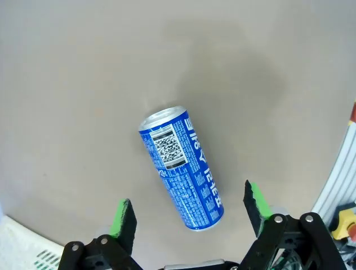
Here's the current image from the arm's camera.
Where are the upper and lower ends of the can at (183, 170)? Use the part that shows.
(158, 111) and (208, 228)
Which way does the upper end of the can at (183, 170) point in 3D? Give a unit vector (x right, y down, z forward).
(-0.37, -0.90, -0.21)
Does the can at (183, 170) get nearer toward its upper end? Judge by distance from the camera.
yes
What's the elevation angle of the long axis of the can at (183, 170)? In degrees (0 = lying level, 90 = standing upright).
1°
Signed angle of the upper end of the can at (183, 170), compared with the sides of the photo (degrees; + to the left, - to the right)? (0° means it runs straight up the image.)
23
